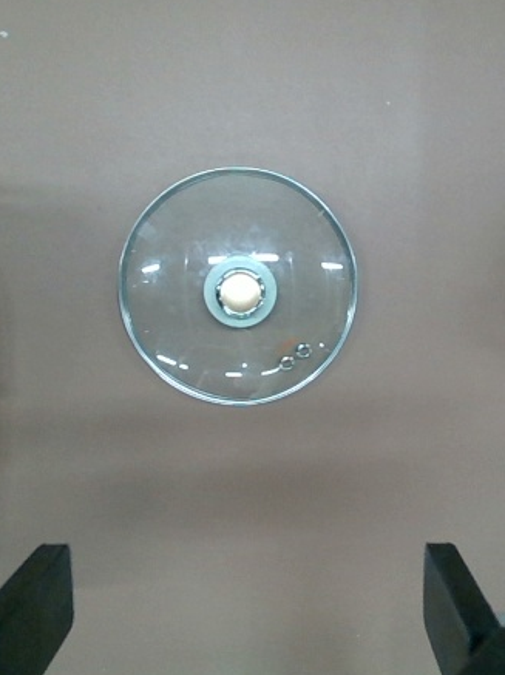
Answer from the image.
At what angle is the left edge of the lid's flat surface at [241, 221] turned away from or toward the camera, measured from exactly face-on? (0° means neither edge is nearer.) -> 0 degrees
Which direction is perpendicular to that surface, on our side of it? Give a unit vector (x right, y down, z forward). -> x=0.01, y=0.12, z=-0.99
